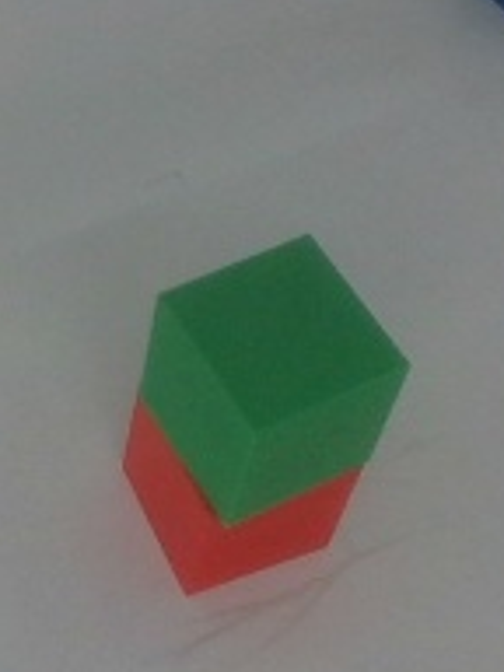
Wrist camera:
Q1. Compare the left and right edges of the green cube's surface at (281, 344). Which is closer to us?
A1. Left.

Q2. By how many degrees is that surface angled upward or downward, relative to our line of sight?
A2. 32 degrees up.

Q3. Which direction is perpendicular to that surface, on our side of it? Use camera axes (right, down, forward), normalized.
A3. x=0.13, y=-0.53, z=-0.84

